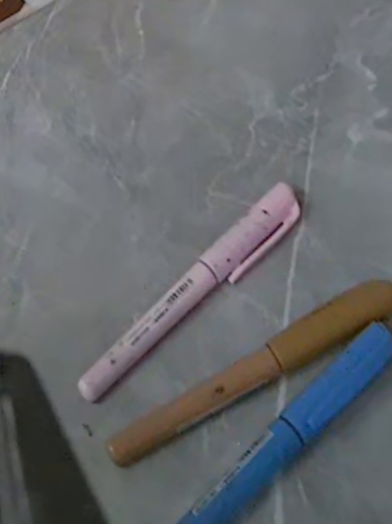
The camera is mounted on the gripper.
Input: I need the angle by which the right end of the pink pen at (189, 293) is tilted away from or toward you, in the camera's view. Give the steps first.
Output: Ends: right (297, 194); left (80, 393)
Axis, left to right (right, down, forward): x=0.73, y=-0.62, z=0.28
Result: away by 15 deg
